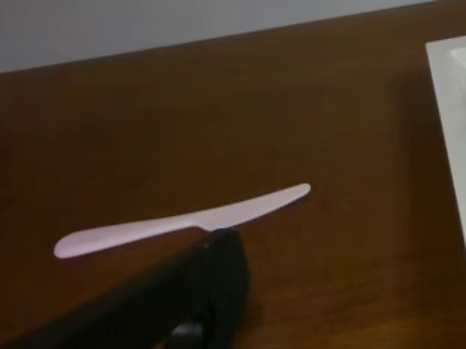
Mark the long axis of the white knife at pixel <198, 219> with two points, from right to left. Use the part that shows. <311, 196> and <54, 248>
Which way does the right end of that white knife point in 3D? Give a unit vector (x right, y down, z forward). [0.91, -0.16, -0.38]
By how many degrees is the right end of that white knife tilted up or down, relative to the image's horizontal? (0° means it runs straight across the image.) Up by 11 deg.
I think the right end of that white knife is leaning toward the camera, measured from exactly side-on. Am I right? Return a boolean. True
